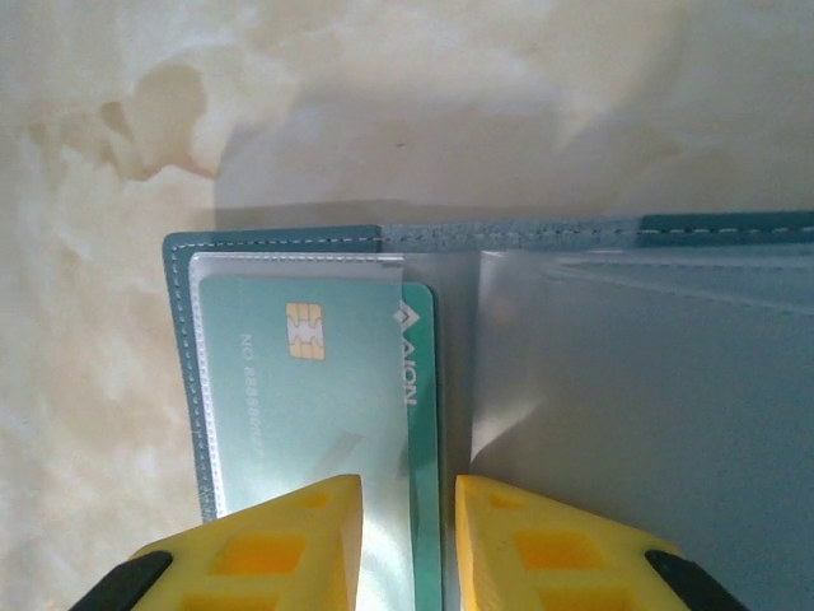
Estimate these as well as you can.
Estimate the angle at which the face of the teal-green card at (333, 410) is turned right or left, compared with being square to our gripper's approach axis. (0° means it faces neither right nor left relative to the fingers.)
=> Left by 27 deg
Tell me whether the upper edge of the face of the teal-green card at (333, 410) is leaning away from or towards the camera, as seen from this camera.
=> Towards
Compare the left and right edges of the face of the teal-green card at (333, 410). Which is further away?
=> Left
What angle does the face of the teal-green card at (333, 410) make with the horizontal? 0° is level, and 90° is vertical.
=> 3 deg
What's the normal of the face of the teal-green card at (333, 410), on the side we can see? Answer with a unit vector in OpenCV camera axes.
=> (-0.44, 0.18, -0.88)
